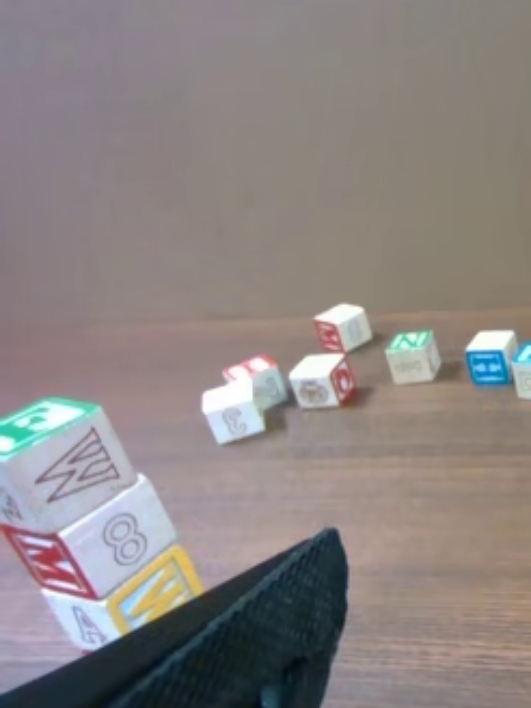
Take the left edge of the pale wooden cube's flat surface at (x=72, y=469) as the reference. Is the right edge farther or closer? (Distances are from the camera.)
Farther

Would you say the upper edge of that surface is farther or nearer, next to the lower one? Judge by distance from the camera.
Nearer

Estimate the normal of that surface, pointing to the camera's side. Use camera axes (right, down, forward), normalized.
[0.65, 0.11, -0.75]

